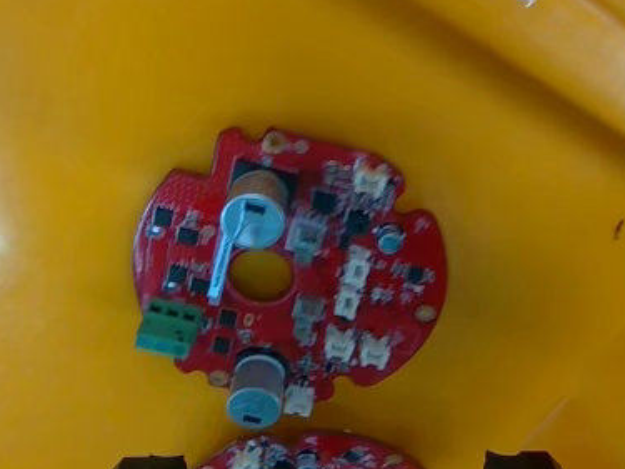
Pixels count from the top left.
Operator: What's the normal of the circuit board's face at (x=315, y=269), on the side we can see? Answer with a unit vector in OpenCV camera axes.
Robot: (-0.05, 0.51, -0.86)
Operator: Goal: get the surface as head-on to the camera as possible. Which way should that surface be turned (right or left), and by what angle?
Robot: Turn it 3° right
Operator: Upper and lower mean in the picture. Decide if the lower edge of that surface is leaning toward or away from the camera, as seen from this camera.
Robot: Away from the camera
